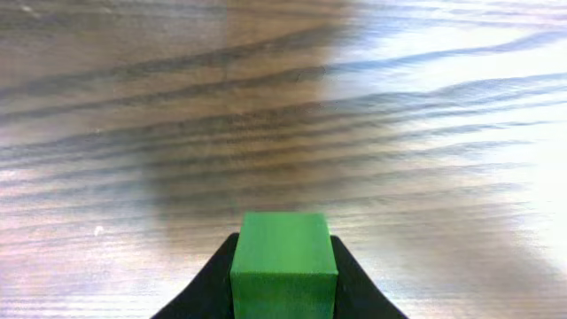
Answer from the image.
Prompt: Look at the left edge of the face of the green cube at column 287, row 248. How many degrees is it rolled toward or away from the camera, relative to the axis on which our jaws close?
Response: 1 degree toward

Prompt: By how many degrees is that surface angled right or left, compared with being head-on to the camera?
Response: 3 degrees right

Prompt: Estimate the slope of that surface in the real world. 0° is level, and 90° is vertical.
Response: 83 degrees

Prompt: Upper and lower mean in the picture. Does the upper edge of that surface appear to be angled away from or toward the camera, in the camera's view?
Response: away

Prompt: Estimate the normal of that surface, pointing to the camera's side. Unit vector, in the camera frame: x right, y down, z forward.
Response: [0.03, -0.88, -0.47]

